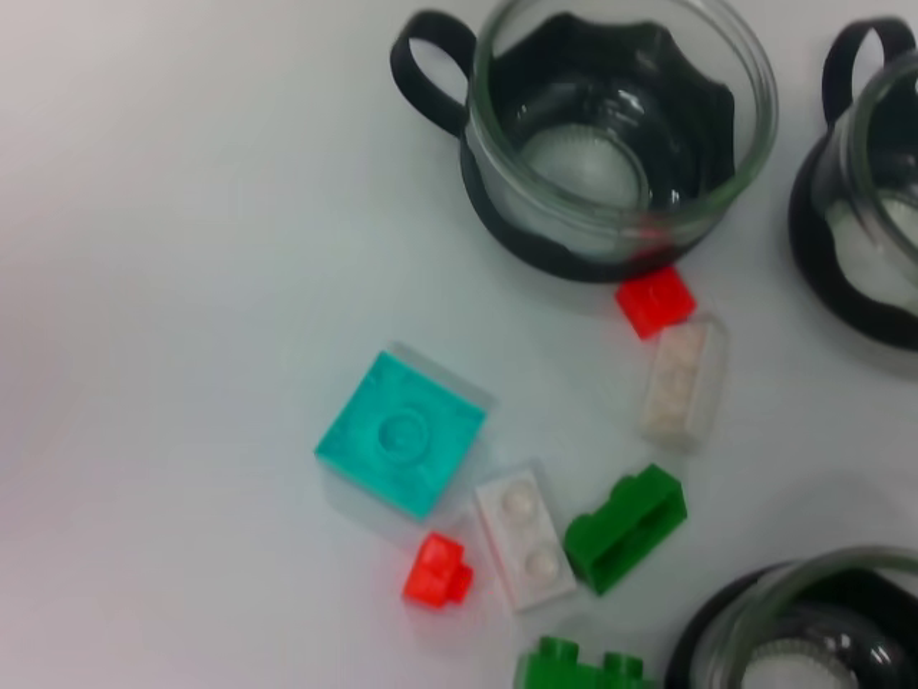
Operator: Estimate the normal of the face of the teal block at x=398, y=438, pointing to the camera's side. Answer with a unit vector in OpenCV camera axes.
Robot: [0.10, -0.30, -0.95]
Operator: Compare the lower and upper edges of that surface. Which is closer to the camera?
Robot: Lower.
